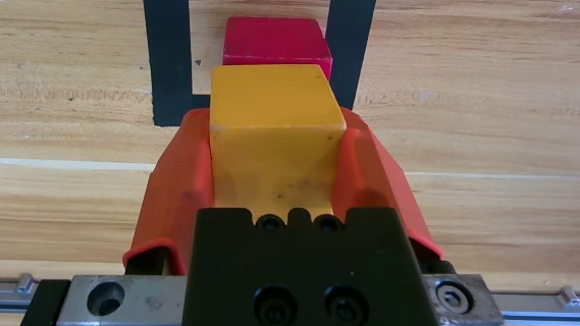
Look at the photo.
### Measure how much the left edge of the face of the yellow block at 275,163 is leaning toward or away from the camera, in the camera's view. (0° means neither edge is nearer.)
Toward the camera by 6 degrees.

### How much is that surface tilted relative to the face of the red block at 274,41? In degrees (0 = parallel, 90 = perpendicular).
88 degrees.

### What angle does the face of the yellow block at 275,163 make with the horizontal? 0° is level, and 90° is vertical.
2 degrees.

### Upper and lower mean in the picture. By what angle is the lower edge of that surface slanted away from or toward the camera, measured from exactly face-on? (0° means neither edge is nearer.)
Away from the camera by 42 degrees.

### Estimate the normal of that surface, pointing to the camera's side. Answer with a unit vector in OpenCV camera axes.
[0.10, 0.67, -0.74]

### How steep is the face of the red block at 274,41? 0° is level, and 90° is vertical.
89 degrees.

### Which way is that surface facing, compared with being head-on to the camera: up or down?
Up.

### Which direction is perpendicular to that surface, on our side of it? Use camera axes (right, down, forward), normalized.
[0.08, -0.76, -0.64]

